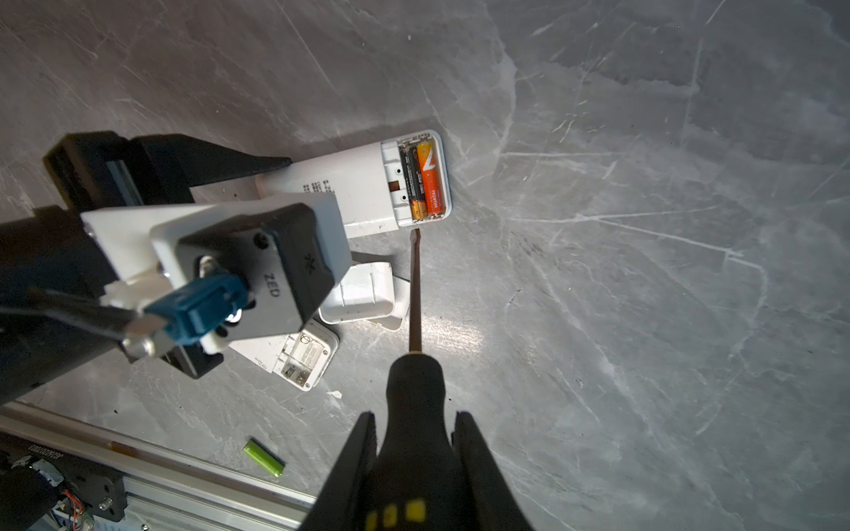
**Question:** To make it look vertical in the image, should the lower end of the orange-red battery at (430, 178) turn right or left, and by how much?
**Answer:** turn it left by 9°

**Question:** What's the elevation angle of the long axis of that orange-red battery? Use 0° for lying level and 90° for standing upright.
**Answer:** 0°

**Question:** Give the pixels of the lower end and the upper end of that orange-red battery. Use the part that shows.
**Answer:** (436, 214) and (425, 140)

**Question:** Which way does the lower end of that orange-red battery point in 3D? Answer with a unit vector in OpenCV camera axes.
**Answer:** x=0.17, y=0.94, z=0.28

